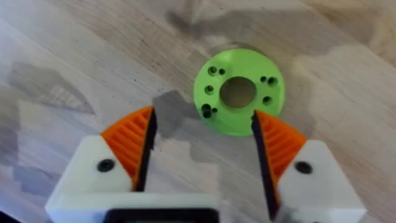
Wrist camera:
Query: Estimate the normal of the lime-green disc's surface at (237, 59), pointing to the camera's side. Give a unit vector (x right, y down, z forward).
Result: [-0.14, 0.28, -0.95]
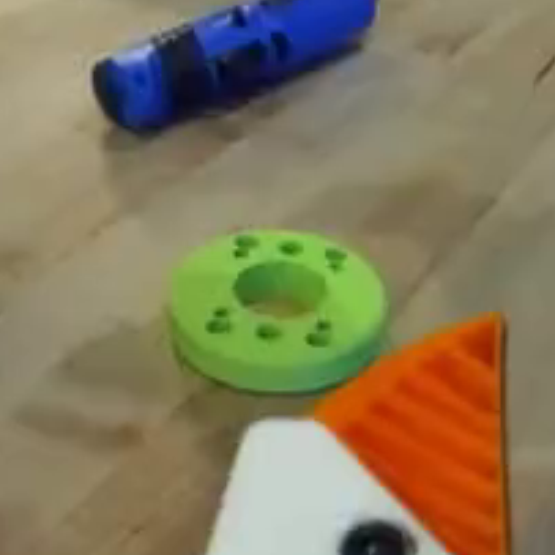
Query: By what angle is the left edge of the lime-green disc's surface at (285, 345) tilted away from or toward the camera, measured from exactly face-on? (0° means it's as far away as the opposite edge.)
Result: toward the camera by 3 deg
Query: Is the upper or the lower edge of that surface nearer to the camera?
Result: the lower edge
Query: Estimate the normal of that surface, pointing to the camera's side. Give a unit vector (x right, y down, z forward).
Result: [0.04, -0.78, -0.63]
